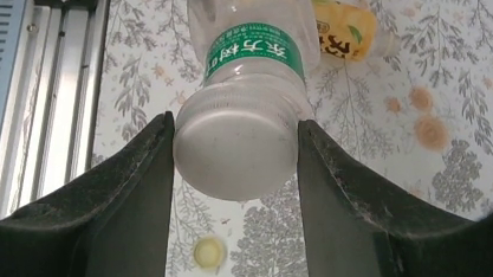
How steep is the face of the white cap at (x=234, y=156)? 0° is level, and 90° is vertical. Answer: 53°
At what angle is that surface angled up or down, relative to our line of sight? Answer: Down by 39°
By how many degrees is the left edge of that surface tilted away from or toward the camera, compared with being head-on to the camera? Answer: Away from the camera by 4°
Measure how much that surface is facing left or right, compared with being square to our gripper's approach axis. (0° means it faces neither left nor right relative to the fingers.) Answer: Left by 2°
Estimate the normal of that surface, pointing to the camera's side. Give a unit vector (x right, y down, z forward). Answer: (-0.04, 0.59, -0.80)
